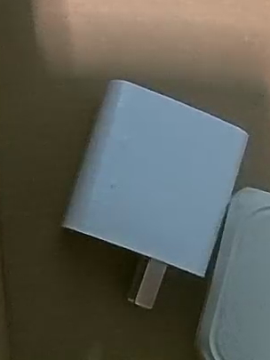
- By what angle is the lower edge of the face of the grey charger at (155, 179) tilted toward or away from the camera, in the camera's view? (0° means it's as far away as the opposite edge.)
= Toward by 8 deg.
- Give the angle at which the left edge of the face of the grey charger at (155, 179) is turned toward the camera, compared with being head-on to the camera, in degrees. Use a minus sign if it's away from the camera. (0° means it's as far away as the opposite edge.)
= 14
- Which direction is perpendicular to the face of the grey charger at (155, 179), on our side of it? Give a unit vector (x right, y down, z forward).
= (0.20, -0.13, -0.97)
